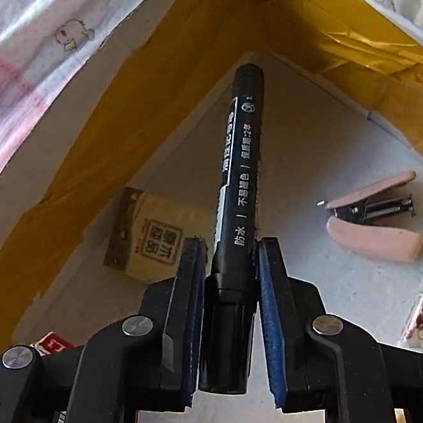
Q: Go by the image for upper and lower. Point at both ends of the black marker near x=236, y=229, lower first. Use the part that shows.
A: x=221, y=394 and x=249, y=63
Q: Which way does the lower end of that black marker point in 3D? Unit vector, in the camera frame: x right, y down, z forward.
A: (-0.11, 0.92, -0.37)
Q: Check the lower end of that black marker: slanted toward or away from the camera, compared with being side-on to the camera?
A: toward
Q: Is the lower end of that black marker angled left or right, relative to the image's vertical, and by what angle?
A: 5 degrees left
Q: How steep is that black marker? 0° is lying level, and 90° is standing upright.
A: 17 degrees
